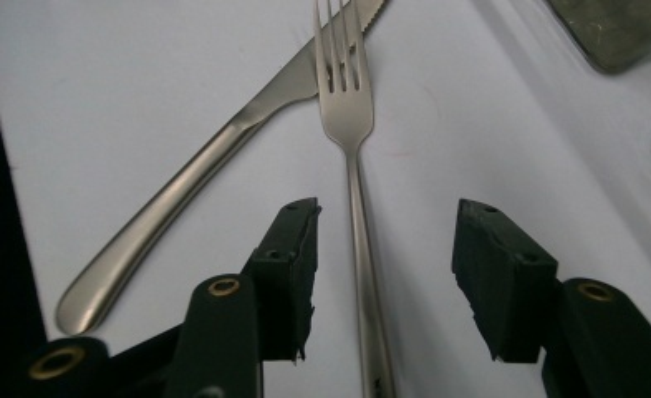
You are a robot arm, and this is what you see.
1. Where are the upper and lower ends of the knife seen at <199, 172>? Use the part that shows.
<320, 49> and <50, 325>
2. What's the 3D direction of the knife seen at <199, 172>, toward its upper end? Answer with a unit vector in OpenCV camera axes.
[0.65, -0.74, 0.14]
